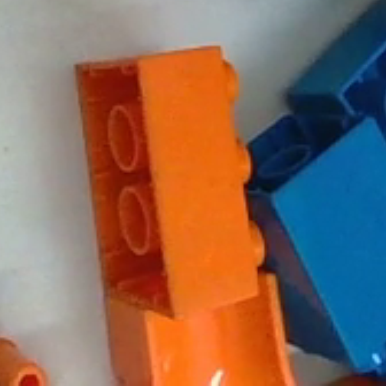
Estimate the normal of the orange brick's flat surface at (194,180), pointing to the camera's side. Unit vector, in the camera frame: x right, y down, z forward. x=0.49, y=0.07, z=-0.87
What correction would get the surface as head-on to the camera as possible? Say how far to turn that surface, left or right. turn it left by 30°
